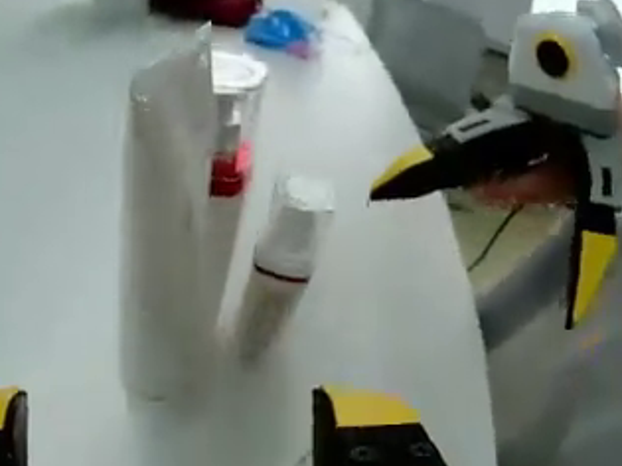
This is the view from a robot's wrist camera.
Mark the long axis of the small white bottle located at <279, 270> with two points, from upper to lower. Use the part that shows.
<309, 177> and <245, 361>
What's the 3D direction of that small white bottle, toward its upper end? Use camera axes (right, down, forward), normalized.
x=0.29, y=-0.80, z=-0.53
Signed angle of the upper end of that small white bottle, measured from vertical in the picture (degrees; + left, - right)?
-19
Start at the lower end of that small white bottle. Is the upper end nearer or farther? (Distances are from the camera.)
nearer
